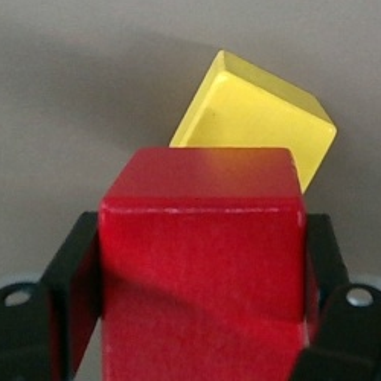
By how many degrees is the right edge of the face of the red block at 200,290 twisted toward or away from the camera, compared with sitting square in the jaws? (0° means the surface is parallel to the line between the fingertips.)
1 degree toward the camera
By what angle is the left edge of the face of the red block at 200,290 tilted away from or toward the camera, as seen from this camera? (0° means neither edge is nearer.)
5 degrees away from the camera
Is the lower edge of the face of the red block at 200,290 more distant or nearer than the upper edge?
More distant
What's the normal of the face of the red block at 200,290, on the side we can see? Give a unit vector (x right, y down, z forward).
(-0.10, 0.31, -0.94)
